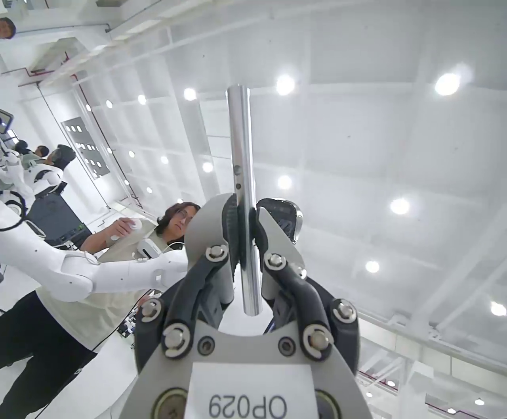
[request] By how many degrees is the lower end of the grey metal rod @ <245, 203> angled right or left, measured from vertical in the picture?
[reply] Right by 4°
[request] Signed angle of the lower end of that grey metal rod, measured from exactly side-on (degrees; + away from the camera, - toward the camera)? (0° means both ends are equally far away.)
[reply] 8
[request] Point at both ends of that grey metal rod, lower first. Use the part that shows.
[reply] <253, 315> and <238, 85>
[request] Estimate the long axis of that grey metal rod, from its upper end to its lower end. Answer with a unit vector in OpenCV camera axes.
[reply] (0.06, 0.99, 0.13)
